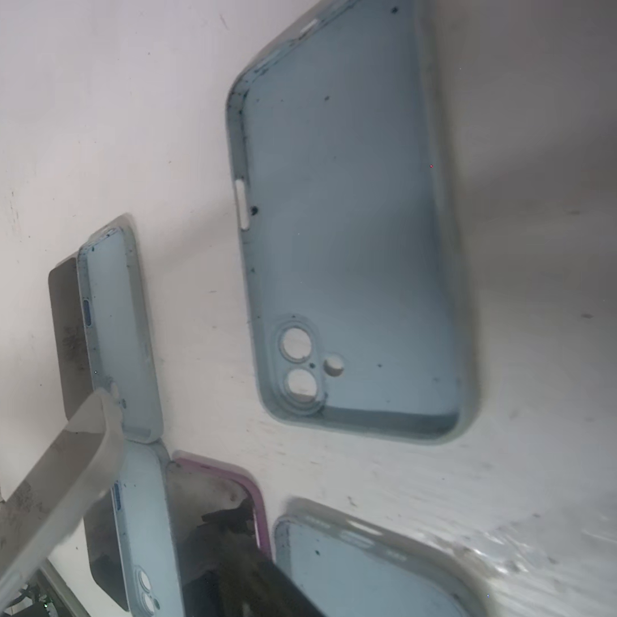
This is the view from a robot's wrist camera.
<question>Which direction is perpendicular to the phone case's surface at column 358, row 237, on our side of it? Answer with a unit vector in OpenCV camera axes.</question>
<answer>(-0.52, 0.10, -0.85)</answer>
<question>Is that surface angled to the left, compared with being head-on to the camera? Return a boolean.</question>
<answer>True</answer>
